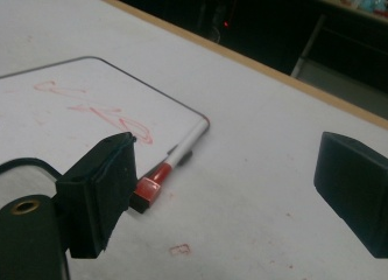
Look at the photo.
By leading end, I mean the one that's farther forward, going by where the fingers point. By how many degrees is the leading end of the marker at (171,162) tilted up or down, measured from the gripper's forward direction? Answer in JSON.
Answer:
{"direction": "up", "degrees": 13}
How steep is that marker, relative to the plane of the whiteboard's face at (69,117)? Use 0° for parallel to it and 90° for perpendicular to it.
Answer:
4 degrees
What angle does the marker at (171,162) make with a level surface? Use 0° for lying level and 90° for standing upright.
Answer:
3 degrees
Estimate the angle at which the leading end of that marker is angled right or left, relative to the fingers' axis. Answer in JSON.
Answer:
{"direction": "right", "degrees": 21}
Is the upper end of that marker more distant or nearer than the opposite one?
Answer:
more distant
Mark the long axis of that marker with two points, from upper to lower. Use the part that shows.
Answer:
(207,119) and (132,207)
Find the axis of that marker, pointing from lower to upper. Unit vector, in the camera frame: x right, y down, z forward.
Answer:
(0.39, -0.48, 0.79)
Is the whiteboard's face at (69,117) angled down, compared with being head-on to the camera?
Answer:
no
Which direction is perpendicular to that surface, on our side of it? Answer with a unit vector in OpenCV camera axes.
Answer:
(0.19, -0.75, -0.63)
